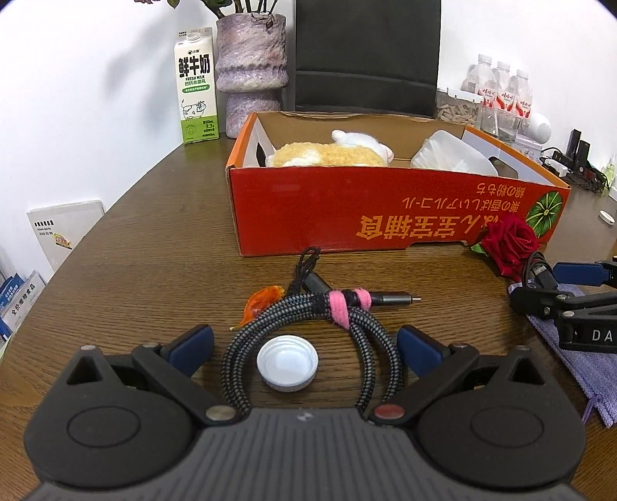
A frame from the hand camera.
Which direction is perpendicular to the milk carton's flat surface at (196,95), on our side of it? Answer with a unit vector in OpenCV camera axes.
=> [0.26, 0.57, -0.78]
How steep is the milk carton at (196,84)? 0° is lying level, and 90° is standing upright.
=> 88 deg
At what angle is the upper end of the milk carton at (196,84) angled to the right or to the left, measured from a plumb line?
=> right by 2 deg
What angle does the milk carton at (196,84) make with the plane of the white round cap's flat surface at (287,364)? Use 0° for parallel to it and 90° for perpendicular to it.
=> 85 deg
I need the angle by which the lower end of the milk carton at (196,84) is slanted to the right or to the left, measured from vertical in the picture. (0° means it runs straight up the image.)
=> right by 3 deg
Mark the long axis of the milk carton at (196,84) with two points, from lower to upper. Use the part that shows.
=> (201,140) and (194,29)
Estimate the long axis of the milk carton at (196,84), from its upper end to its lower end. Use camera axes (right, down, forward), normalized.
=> [-0.02, 0.82, 0.57]
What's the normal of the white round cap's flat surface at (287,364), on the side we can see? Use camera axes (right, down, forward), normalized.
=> [0.06, -0.76, -0.64]
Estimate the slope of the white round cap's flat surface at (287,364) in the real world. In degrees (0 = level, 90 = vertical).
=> 4 deg
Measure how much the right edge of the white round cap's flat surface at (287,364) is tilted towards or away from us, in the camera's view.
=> 0 deg
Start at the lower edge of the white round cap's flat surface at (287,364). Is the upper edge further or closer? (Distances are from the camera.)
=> further
